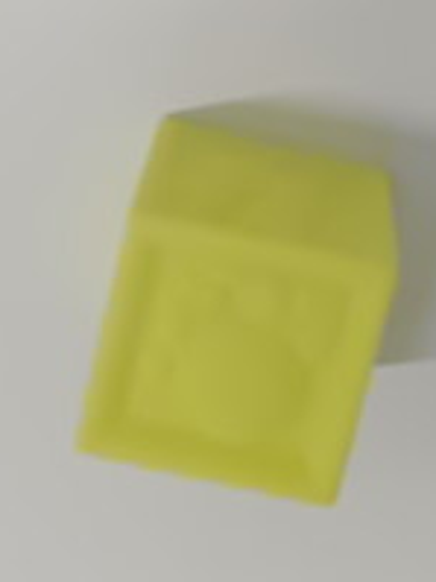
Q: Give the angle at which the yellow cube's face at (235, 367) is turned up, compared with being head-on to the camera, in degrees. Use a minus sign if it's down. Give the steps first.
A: Normal (right, down, forward): [-0.10, 0.50, -0.86]
Result: -33
